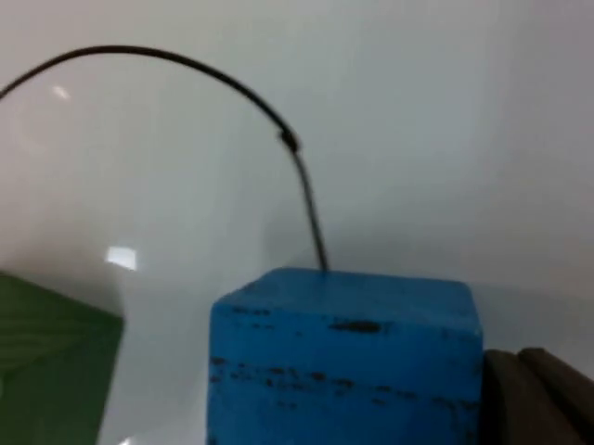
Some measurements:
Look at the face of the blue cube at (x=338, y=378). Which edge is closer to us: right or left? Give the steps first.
Normal (right, down, forward): x=-0.28, y=-0.04, z=-0.96
Result: The right edge

